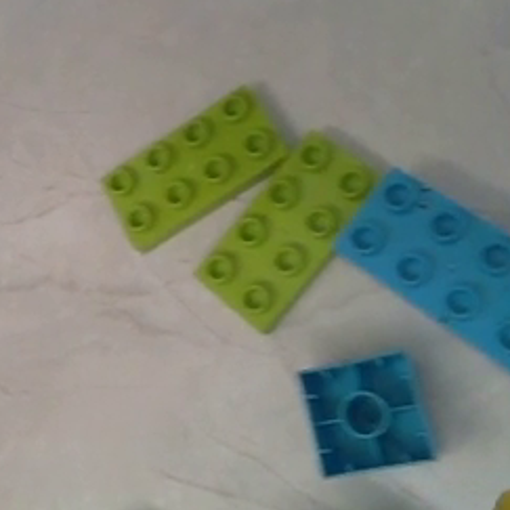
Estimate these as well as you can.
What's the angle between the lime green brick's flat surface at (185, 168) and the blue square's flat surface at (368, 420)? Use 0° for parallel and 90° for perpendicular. 4°
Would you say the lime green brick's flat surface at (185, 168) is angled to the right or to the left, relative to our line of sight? To the left
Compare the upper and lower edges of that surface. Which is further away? The upper edge
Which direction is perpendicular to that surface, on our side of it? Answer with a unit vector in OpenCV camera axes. x=-0.24, y=-0.19, z=-0.95
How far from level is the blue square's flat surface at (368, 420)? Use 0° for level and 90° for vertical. 4°
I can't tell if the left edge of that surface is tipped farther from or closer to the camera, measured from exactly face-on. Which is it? Farther from the camera
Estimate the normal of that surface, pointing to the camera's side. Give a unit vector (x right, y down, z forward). x=-0.28, y=-0.23, z=-0.93
